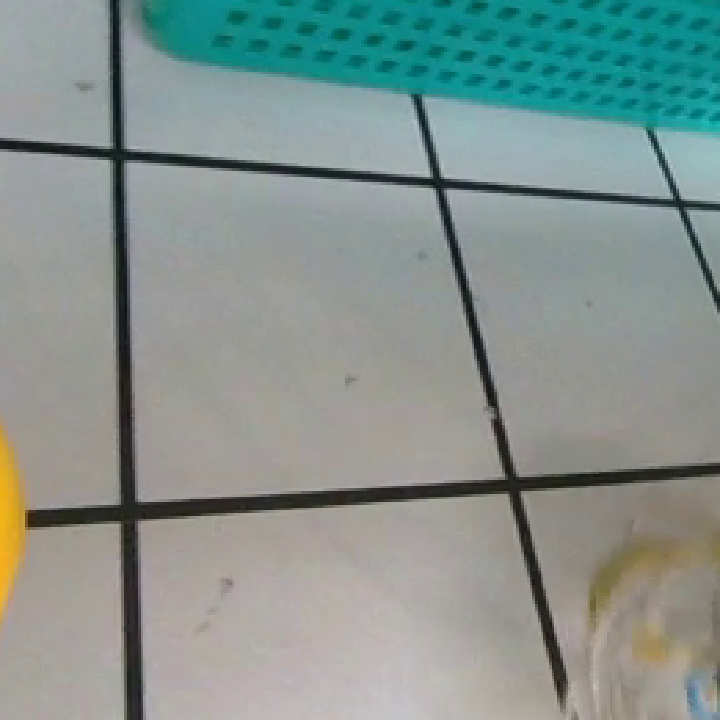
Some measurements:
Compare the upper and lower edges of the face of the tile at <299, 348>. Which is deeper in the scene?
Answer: Upper
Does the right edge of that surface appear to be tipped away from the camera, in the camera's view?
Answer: Yes
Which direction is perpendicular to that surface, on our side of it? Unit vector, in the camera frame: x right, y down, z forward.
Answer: x=0.35, y=-0.46, z=-0.81
